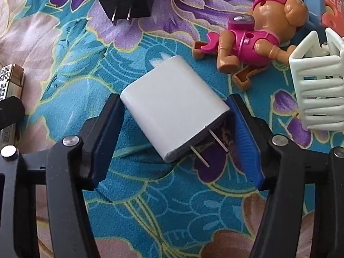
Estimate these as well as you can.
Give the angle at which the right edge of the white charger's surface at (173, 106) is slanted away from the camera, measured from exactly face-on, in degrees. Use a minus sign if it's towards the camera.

-5

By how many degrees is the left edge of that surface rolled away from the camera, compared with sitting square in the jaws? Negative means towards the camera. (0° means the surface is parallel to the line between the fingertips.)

5

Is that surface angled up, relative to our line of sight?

yes

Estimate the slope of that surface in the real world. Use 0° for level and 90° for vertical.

1 degree

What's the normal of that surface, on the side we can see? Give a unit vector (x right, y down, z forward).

x=-0.09, y=-0.26, z=-0.96

